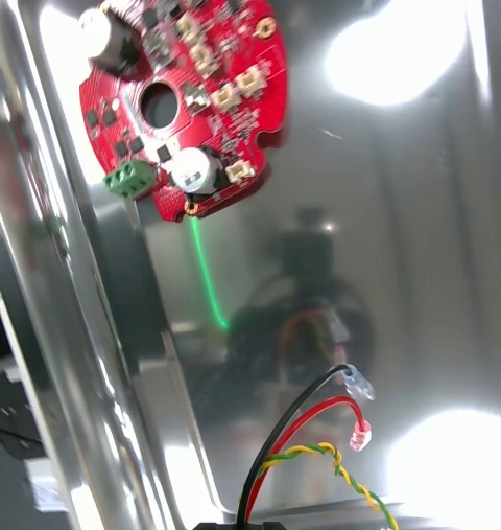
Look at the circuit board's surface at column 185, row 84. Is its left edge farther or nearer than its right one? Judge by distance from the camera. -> Farther.
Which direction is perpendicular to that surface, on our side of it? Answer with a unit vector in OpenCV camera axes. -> (-0.29, 0.09, -0.95)
